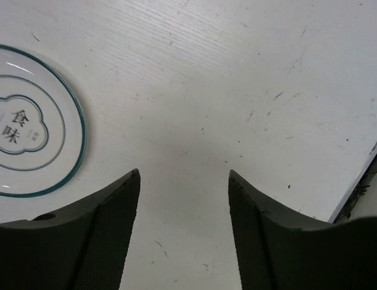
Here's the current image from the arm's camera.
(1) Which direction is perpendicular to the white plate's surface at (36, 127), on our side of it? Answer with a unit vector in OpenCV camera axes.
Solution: x=0.04, y=0.26, z=-0.96
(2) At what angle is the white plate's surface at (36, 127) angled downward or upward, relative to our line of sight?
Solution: 13° downward
